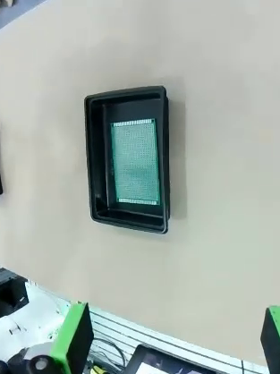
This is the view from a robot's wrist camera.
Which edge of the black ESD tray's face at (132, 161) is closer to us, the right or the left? the right edge
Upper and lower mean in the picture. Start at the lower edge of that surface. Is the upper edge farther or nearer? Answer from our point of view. nearer
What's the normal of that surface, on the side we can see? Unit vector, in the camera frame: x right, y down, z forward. [-0.61, 0.18, -0.78]
